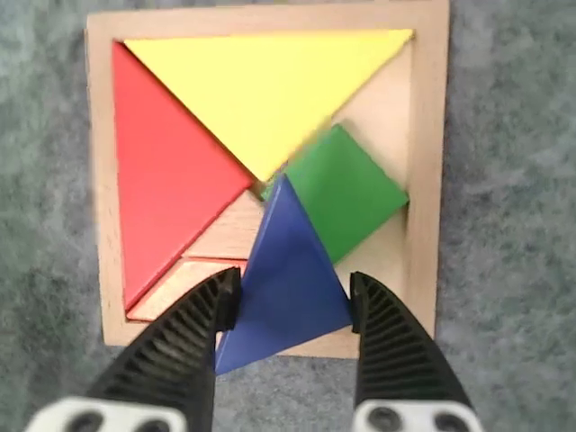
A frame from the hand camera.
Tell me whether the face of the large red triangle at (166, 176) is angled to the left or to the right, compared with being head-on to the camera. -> left
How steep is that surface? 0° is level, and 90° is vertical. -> 4°
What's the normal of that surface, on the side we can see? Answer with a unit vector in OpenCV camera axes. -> [-0.20, 0.10, -0.98]
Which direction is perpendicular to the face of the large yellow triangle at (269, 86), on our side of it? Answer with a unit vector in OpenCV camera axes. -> [-0.17, 0.11, -0.98]
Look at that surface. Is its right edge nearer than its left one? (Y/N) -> Y
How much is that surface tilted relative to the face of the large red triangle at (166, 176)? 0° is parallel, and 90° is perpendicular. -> 2°
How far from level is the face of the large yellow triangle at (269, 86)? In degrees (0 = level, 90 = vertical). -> 2°
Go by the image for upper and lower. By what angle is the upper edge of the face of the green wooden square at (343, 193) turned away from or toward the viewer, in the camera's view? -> 4° toward
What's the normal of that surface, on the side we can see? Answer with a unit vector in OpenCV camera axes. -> [-0.12, 0.12, -0.98]
